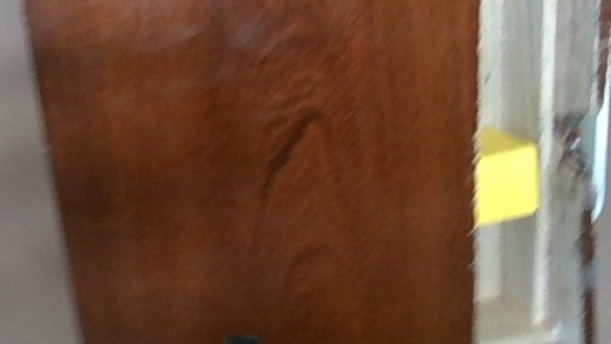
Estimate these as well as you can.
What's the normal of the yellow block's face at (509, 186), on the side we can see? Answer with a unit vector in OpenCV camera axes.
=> (0.36, 0.28, -0.89)
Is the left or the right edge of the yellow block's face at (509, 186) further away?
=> right
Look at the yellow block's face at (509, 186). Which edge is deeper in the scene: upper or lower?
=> lower
